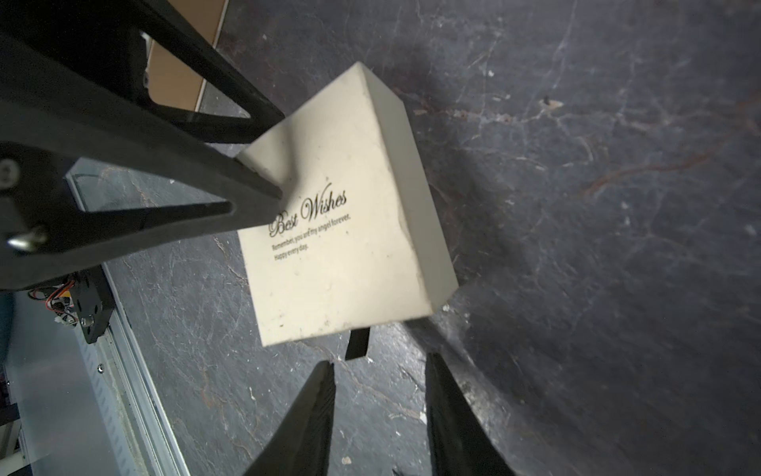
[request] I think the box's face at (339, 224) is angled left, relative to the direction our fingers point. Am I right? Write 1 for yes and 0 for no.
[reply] 1
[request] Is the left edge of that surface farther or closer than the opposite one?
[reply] Farther
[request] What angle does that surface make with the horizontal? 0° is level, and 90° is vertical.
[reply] 1°
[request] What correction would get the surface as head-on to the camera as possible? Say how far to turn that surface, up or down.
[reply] Turn it 1° up
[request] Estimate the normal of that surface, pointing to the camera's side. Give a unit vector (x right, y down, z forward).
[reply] (-0.44, 0.05, -0.89)
